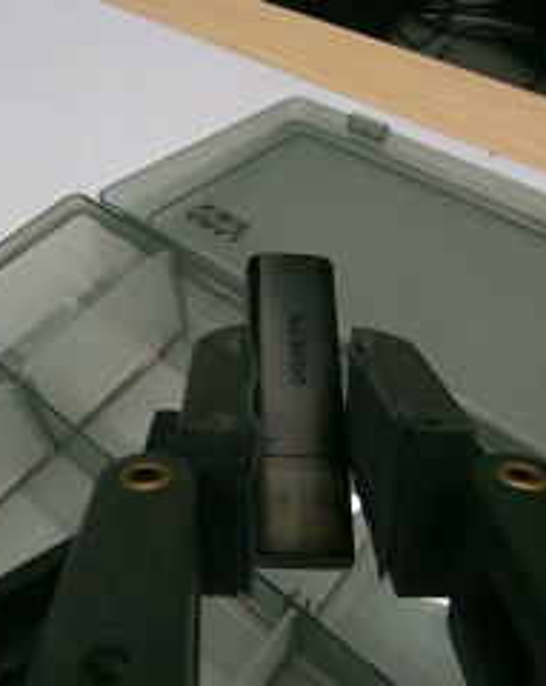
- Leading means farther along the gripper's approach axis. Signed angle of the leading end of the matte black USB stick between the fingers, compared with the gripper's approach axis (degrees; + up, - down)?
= 46
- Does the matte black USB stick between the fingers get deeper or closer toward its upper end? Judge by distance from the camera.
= Deeper.
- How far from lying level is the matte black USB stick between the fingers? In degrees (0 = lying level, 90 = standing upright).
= 12°.
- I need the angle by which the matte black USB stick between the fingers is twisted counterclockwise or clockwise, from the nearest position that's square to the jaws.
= 3° counterclockwise.
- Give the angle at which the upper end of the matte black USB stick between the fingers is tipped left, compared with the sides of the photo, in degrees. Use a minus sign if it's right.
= 5
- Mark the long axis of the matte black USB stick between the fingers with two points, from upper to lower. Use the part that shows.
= (287,253) and (313,567)
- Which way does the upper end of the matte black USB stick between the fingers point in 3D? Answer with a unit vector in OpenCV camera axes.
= (-0.06, -0.90, 0.43)
